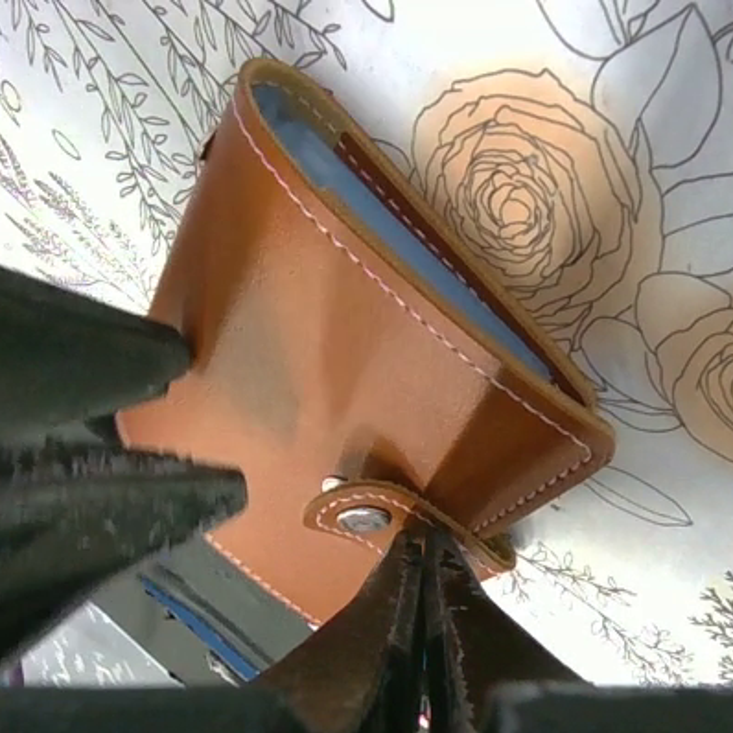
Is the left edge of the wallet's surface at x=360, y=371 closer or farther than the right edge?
farther

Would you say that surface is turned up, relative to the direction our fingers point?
yes

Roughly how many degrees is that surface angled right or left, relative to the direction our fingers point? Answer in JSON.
{"direction": "left", "degrees": 30}

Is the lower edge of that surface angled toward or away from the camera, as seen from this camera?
away

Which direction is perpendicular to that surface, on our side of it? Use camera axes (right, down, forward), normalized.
(-0.54, 0.50, -0.67)

